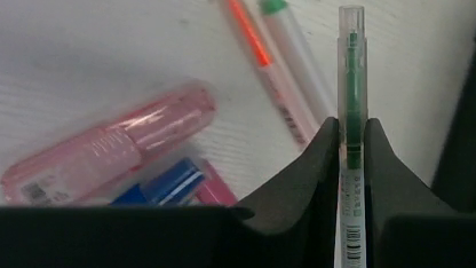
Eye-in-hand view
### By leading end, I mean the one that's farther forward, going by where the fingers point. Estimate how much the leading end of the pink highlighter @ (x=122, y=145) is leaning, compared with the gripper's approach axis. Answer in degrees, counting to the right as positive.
54

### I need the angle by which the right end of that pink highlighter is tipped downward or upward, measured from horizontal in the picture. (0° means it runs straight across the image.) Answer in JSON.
{"direction": "up", "degrees": 27}

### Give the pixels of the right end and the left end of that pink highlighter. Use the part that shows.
(x=213, y=98) and (x=8, y=203)

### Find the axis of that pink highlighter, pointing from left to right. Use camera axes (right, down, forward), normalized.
(0.87, -0.49, 0.07)

